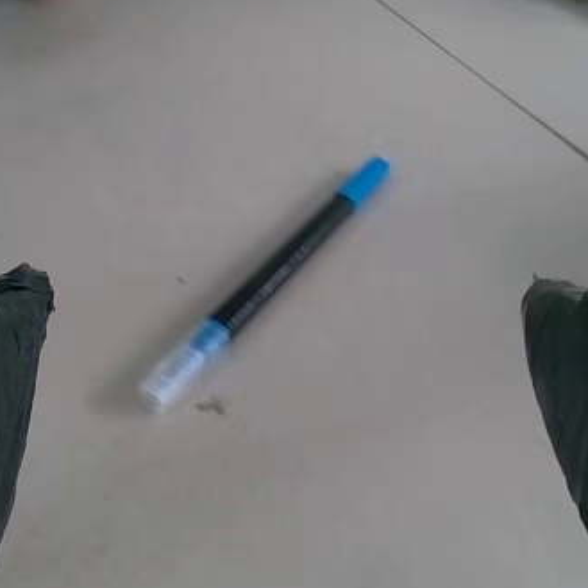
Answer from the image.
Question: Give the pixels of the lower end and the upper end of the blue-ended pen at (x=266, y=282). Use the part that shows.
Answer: (x=147, y=403) and (x=385, y=160)

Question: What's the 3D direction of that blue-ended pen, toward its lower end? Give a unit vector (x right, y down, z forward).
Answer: [-0.55, 0.59, -0.59]

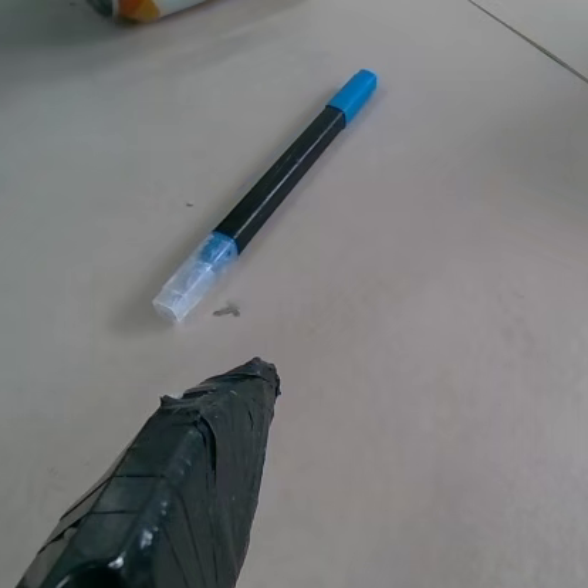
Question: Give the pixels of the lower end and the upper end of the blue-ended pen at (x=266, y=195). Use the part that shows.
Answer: (x=163, y=316) and (x=372, y=72)

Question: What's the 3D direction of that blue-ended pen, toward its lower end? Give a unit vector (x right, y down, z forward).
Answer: [-0.51, 0.72, -0.46]

